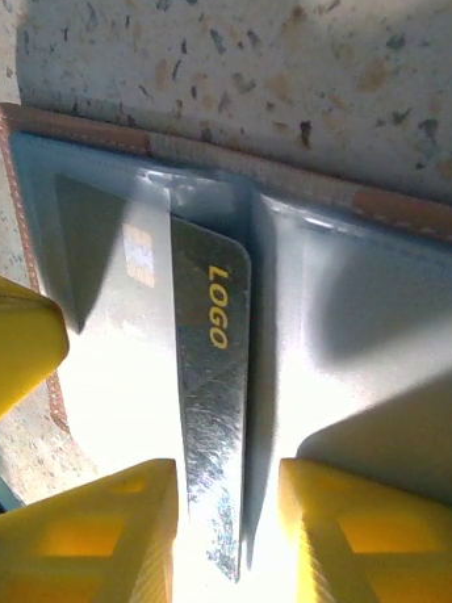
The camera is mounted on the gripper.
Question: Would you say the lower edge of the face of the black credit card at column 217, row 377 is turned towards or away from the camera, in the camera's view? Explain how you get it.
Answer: Normal (right, down, forward): (-0.69, 0.36, -0.62)
Result: away

